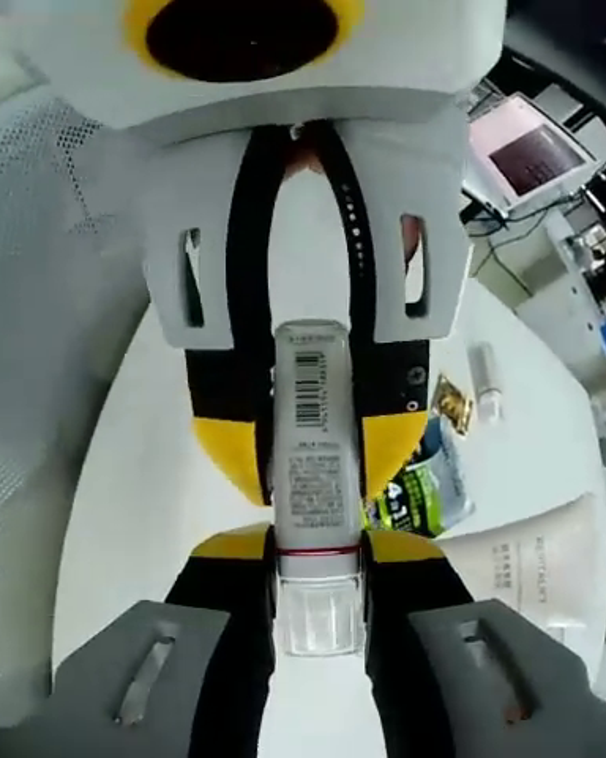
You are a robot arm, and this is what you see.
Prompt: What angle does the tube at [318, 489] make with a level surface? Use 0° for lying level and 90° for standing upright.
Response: 7°.

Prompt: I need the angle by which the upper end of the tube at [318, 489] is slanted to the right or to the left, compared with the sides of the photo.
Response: To the left by 2°.

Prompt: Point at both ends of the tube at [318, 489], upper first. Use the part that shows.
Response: [311, 320] and [325, 654]

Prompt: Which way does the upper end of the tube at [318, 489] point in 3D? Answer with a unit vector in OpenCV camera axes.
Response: [-0.03, -0.95, 0.30]

